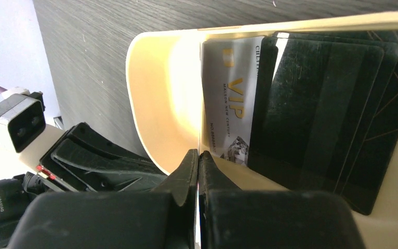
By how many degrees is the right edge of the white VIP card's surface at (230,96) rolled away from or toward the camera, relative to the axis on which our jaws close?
Toward by 41°.
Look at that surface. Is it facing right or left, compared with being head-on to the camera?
Left.
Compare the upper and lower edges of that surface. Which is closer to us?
Upper.
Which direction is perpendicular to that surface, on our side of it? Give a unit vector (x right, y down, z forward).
[-0.66, 0.34, -0.67]
